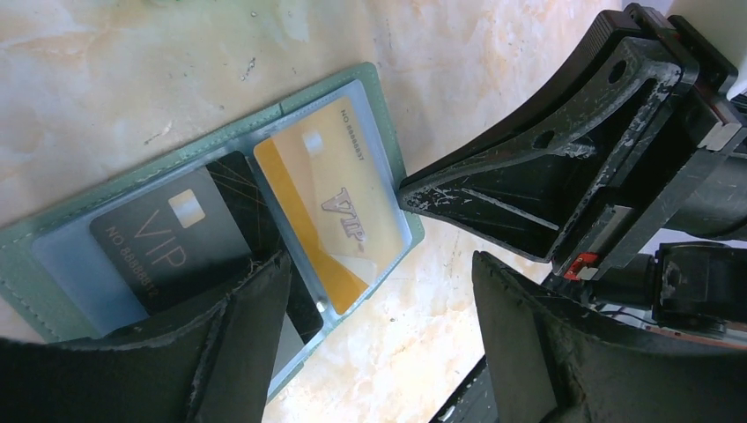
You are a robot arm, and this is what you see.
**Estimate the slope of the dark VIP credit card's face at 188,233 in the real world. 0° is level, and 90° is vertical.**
2°

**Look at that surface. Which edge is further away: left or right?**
the right edge

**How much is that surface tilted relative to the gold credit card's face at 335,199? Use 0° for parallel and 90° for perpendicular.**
4°

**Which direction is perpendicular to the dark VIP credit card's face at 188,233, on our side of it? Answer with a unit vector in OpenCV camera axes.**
x=0.72, y=0.02, z=-0.70

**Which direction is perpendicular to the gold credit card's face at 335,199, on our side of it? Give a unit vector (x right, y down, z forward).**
x=0.70, y=0.09, z=-0.71

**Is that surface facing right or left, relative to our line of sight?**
right

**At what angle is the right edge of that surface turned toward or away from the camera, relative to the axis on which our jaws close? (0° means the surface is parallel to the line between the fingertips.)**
away from the camera by 46°

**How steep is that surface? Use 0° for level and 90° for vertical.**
2°

